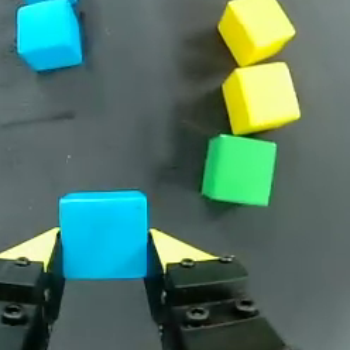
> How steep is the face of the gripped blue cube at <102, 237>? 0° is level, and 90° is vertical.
4 deg
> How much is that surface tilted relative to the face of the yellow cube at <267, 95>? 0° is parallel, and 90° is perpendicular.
6 deg
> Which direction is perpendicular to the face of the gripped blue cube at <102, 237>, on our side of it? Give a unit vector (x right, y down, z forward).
[0.18, -0.03, -0.98]
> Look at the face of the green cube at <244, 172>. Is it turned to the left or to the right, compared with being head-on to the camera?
right
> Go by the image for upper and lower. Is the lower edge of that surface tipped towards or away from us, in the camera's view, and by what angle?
towards by 1 deg
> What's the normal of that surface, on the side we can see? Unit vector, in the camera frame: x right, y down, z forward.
[0.08, -0.02, -1.00]
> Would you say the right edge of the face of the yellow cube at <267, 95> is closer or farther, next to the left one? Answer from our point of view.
farther
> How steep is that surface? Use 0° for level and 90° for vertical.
2 deg
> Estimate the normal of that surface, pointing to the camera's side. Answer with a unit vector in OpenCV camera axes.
[0.08, 0.01, -1.00]
